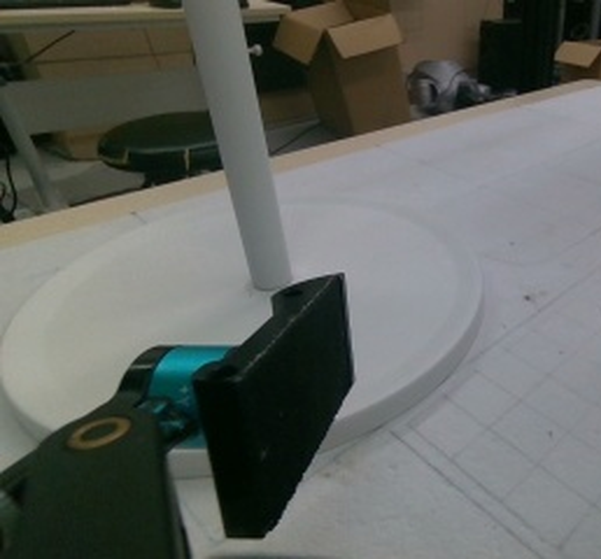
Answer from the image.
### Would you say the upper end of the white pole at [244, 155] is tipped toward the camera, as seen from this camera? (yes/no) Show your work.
Ends: upper [211, 0]; lower [273, 288]
Axis, lower to upper (right, down, forward): (-0.15, -0.85, -0.51)
Result: Yes

